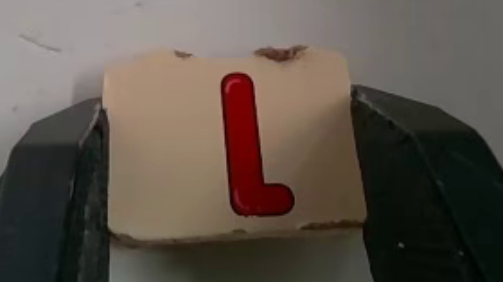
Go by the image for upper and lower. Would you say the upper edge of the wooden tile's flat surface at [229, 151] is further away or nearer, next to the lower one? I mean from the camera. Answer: Further away.
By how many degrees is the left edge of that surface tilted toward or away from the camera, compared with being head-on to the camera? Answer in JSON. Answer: {"direction": "toward", "degrees": 4}
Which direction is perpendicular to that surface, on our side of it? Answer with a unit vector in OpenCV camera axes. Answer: x=0.09, y=-0.31, z=-0.95
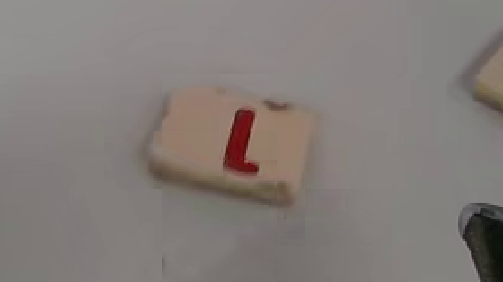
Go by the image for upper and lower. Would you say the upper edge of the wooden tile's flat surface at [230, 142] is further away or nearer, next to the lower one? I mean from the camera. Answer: Further away.
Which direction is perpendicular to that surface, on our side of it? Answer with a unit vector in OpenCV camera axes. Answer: x=0.09, y=-0.65, z=-0.76
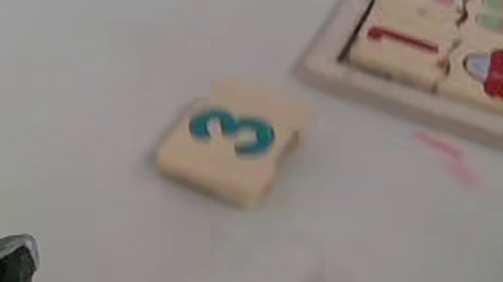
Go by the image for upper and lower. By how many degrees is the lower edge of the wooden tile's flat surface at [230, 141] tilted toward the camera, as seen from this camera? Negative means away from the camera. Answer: 49
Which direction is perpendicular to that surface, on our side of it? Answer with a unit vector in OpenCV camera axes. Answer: x=0.10, y=-0.75, z=-0.65
